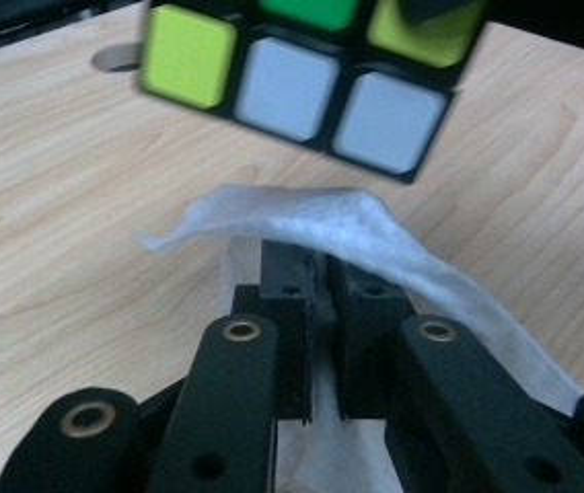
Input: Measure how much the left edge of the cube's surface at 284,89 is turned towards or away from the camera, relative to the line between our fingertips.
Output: away by 11°
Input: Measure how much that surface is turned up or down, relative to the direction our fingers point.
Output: down by 12°
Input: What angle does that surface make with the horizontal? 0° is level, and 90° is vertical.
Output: 71°
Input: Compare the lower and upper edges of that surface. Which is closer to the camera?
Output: upper
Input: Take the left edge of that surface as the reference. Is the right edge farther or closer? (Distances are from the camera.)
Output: closer
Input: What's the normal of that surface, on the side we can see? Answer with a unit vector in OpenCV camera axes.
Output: x=-0.15, y=0.48, z=-0.86
